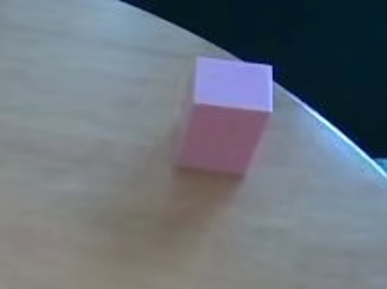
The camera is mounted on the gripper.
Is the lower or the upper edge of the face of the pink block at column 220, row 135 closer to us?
Upper.
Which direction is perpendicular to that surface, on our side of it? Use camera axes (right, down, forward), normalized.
x=-0.03, y=0.62, z=-0.78
